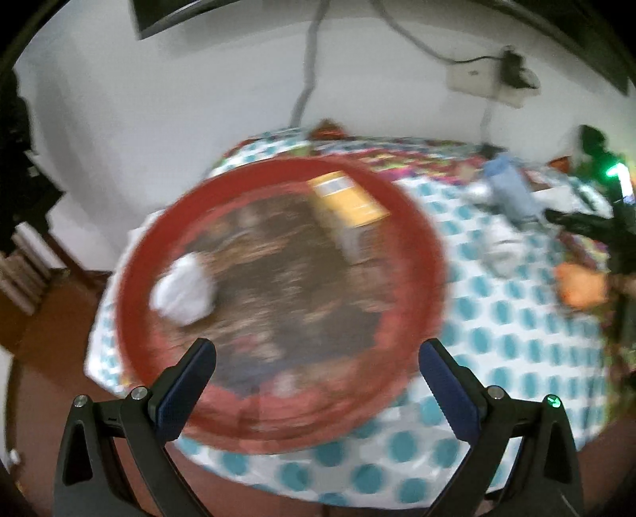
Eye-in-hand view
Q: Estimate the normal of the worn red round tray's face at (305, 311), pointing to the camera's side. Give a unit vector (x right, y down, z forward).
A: (-0.09, -0.64, -0.76)
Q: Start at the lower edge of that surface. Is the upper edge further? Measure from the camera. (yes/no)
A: yes
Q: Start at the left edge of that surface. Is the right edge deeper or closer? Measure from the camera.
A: closer
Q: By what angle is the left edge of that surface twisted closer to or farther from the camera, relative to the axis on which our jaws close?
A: 6° farther
